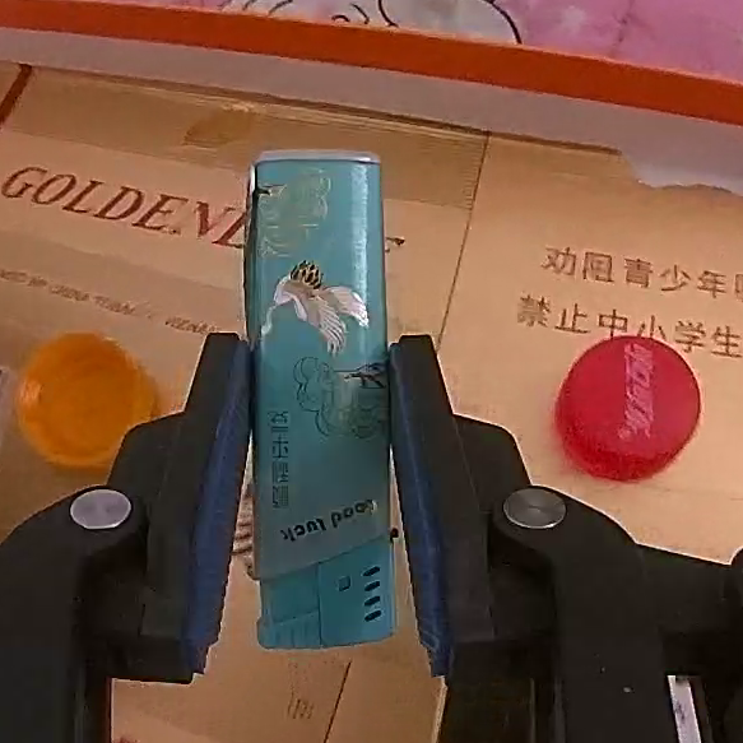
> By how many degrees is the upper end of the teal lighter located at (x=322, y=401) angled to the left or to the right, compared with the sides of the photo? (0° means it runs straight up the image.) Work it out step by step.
Ends: upper (x=322, y=150); lower (x=323, y=650)
Result: 0°
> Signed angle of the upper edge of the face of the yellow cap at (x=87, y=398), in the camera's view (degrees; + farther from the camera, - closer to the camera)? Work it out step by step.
Normal (right, down, forward): x=-0.10, y=-0.09, z=-0.99
Result: 4
